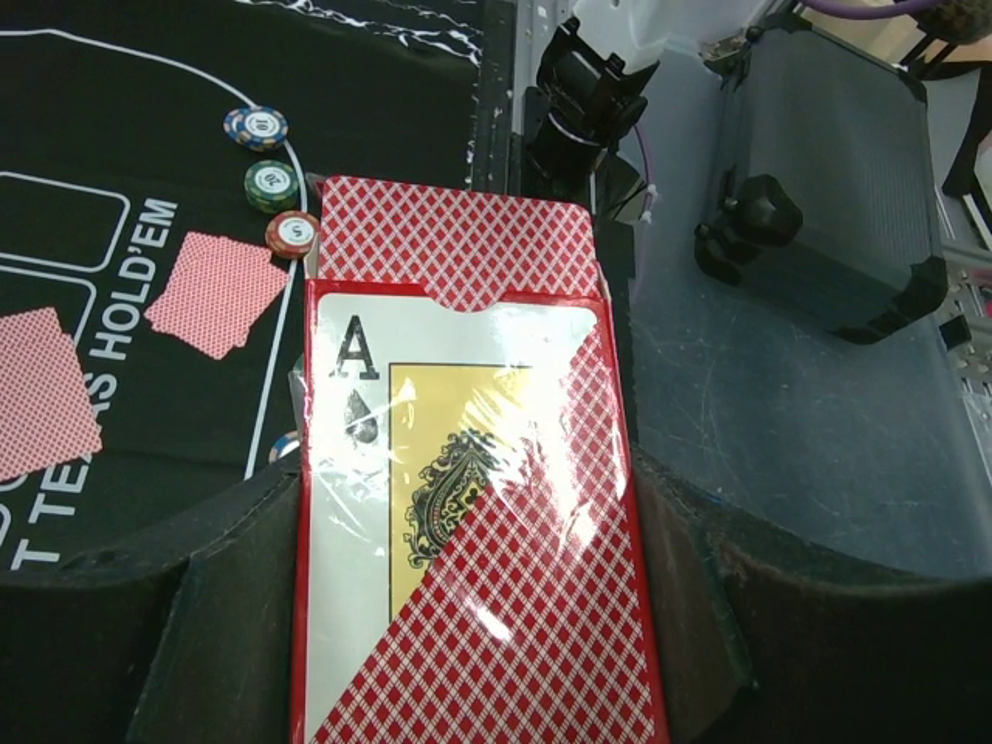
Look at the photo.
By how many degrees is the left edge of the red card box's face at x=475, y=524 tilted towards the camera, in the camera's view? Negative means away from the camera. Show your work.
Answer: Normal (right, down, forward): (0.18, -0.34, -0.92)
Result: 9
